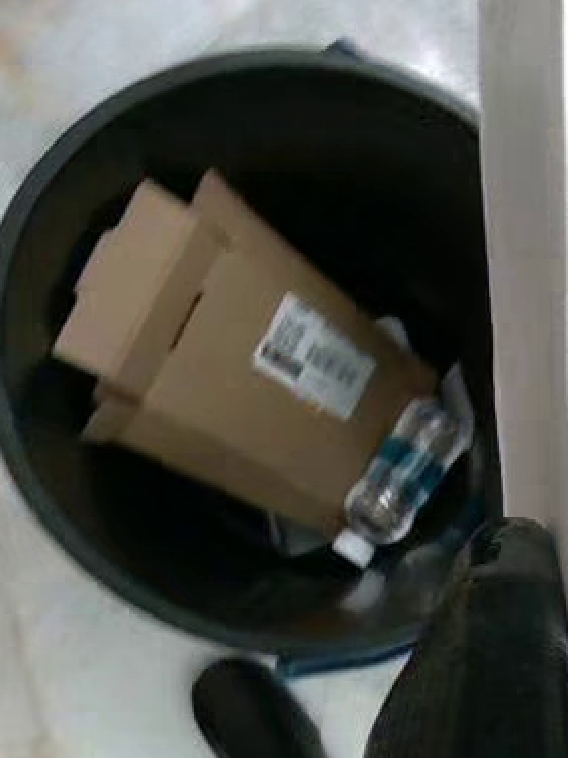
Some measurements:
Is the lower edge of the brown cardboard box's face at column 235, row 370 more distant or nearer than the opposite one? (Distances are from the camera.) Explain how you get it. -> Normal (right, down, forward): (0.65, 0.21, -0.73)
Result: More distant.
